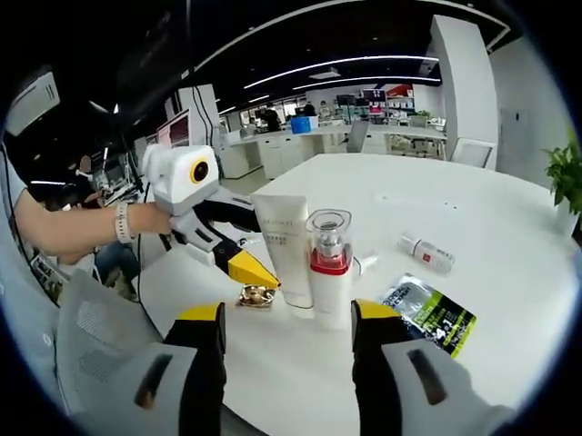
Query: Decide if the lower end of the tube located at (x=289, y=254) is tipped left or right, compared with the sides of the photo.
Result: Right
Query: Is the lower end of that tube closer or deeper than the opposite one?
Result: Deeper
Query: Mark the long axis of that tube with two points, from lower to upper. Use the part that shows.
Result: (x=302, y=319) and (x=276, y=189)
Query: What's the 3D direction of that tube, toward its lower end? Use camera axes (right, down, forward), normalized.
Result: [0.15, 0.90, 0.42]
